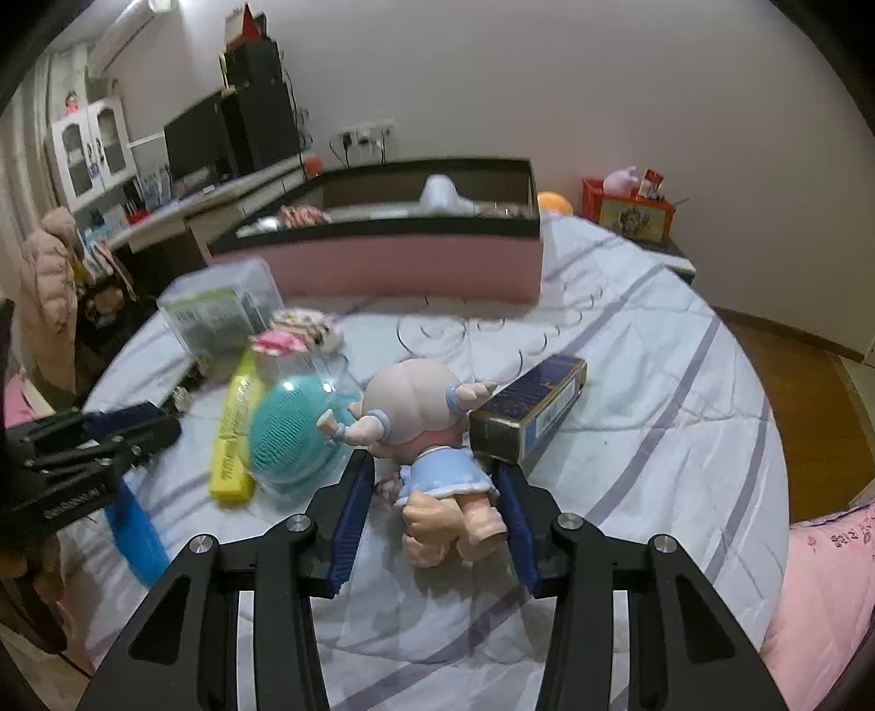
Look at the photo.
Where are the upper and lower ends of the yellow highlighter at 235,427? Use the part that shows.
253,351 and 224,504
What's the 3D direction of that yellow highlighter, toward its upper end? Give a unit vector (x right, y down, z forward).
x=-0.20, y=-0.67, z=0.71
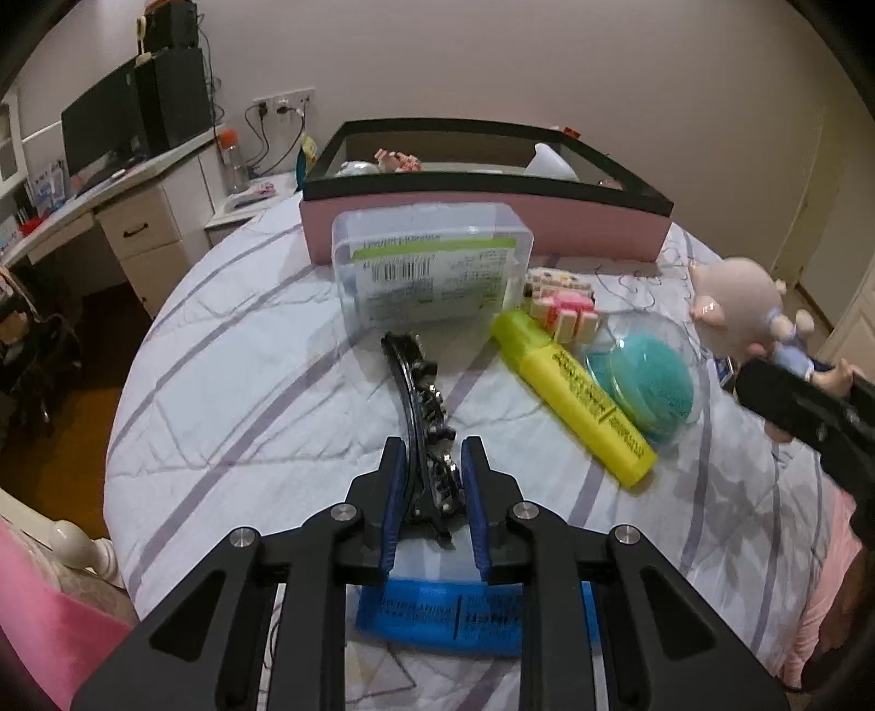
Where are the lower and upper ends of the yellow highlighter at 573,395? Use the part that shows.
643,477 and 498,315
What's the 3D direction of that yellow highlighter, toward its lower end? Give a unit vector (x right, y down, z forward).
x=0.52, y=0.67, z=-0.52
